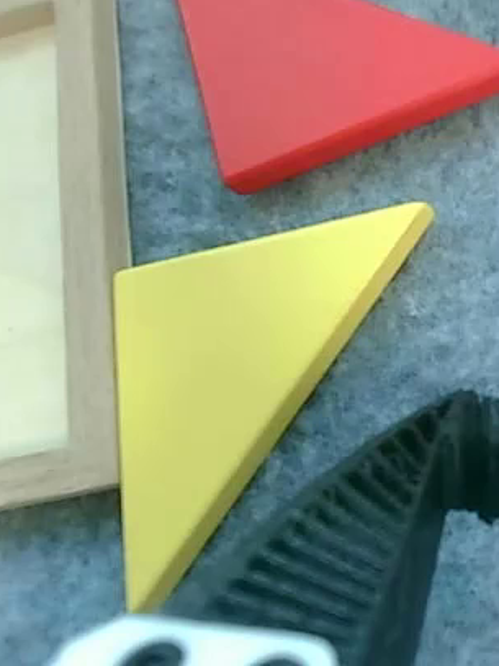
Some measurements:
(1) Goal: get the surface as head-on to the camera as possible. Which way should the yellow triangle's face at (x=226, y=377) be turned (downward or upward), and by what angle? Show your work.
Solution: Normal (right, down, forward): (-0.50, -0.13, -0.86)
Result: turn it 5° down
